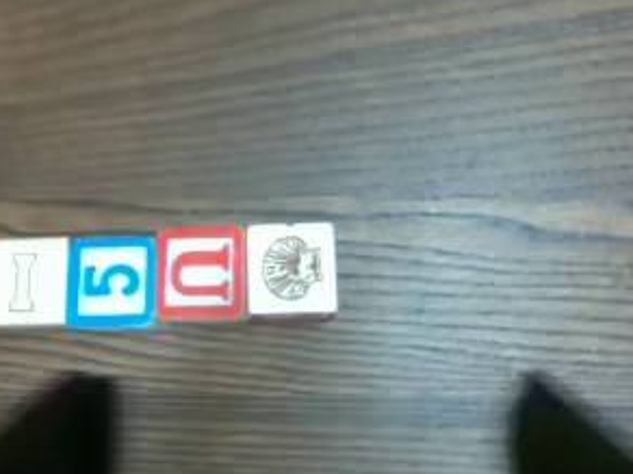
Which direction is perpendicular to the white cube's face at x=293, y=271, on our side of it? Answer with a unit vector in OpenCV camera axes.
x=-0.01, y=-0.14, z=-0.99
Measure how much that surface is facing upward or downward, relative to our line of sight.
5 degrees upward.
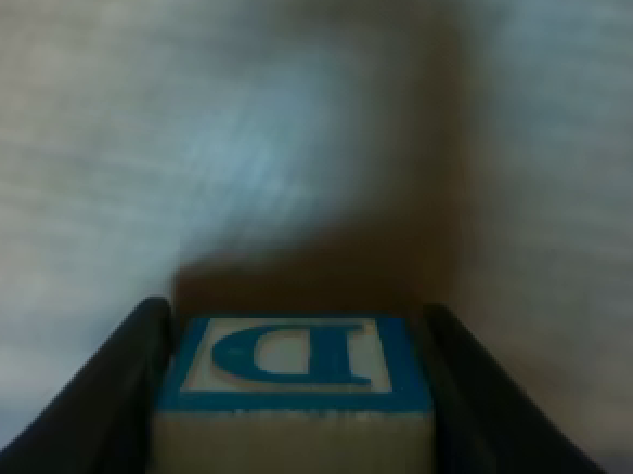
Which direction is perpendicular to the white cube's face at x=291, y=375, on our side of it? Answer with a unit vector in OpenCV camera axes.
x=-0.01, y=-0.97, z=-0.23
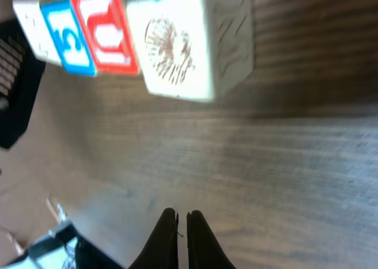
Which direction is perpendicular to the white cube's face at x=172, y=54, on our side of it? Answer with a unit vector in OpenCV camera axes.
x=-0.56, y=0.53, z=-0.64
